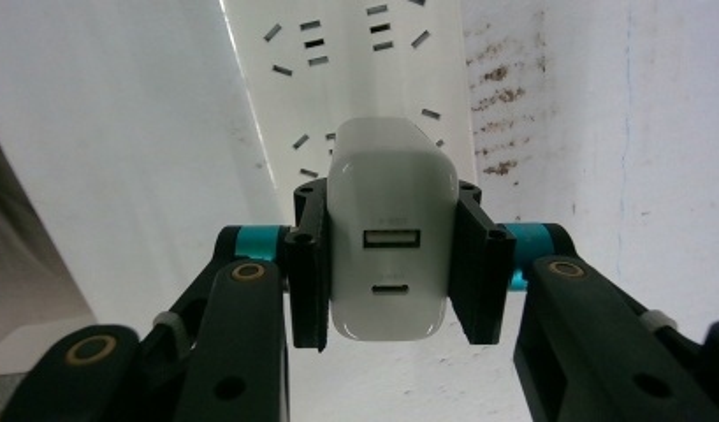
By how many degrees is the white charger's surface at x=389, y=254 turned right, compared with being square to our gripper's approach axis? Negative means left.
0

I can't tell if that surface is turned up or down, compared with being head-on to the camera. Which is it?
Down

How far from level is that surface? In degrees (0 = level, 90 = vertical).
3 degrees

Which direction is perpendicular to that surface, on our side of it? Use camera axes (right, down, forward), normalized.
[0.04, 0.31, -0.95]

